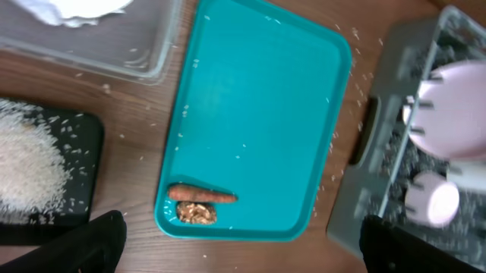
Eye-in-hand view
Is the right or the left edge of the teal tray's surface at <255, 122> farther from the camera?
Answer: right
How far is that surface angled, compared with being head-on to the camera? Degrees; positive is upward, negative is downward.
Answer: -6
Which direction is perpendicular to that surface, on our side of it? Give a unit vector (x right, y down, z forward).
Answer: (0.34, 0.16, -0.93)
